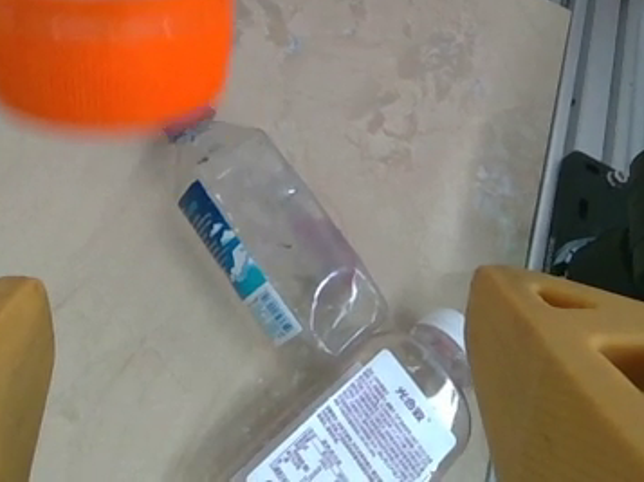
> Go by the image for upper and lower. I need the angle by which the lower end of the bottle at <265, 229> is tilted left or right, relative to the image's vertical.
right by 36°
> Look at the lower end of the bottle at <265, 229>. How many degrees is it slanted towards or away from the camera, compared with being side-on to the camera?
towards by 5°
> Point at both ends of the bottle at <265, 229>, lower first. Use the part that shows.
<351, 350> and <185, 117>
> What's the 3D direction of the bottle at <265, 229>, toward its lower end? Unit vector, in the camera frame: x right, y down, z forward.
(0.60, 0.80, -0.03)
